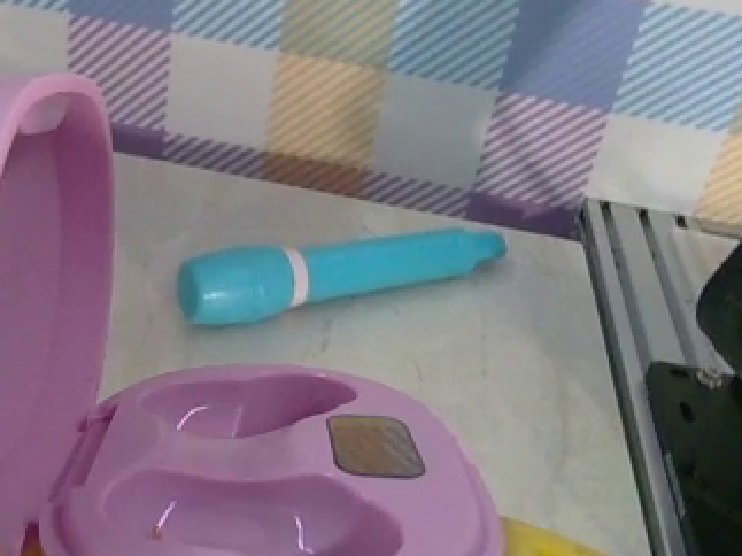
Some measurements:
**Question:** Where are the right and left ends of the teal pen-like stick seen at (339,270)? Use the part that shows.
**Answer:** (505,245) and (177,295)

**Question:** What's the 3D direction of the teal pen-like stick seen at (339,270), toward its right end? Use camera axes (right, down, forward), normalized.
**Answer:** x=0.80, y=-0.13, z=0.58

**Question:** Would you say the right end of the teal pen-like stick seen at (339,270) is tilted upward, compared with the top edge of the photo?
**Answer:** yes

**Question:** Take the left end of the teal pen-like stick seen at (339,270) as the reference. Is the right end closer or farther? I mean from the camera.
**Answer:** farther

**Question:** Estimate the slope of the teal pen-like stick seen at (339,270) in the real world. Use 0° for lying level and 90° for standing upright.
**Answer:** 4°

